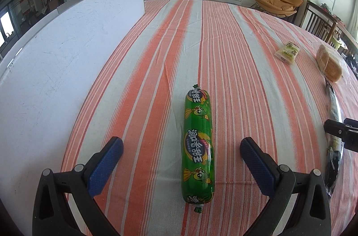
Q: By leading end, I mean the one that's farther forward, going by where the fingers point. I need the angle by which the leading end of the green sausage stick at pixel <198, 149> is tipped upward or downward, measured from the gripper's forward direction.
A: 41 degrees upward
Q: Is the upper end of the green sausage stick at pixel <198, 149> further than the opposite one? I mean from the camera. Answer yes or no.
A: Yes
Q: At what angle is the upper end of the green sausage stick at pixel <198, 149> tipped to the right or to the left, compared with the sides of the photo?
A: 0 degrees
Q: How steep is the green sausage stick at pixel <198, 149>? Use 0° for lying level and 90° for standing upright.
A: 1 degree
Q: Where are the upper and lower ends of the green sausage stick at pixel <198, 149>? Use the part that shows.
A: <197, 84> and <197, 213>
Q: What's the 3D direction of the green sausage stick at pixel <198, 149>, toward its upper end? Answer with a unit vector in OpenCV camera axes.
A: [0.05, -0.90, 0.44]
